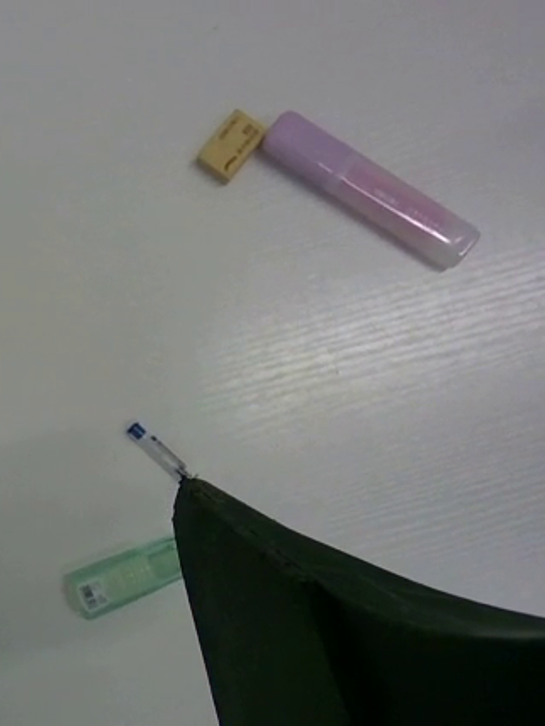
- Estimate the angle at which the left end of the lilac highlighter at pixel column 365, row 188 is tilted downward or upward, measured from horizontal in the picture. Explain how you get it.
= Ends: left column 269, row 128; right column 468, row 252
Result: Upward by 32 degrees
